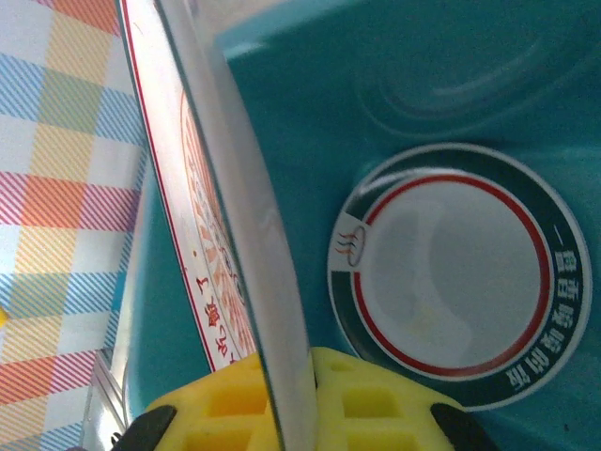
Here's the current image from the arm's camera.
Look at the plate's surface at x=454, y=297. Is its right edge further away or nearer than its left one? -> Nearer.
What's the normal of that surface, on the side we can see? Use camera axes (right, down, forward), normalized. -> (-0.66, -0.11, -0.74)
